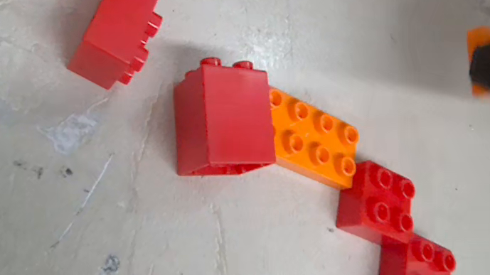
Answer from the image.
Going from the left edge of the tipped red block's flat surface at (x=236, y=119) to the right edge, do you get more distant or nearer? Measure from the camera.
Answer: more distant
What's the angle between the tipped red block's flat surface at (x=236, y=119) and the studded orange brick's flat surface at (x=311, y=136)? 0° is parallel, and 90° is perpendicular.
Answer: 1°
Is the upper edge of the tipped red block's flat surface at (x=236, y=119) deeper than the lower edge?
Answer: yes
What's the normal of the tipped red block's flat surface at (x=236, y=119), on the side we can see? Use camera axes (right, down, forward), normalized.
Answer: x=0.49, y=-0.21, z=-0.84
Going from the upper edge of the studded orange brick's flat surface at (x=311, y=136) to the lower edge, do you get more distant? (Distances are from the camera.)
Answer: no
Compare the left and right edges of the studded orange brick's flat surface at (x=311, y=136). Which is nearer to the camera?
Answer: the left edge
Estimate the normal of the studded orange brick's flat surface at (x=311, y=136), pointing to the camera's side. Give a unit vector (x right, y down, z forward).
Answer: x=0.50, y=-0.22, z=-0.83
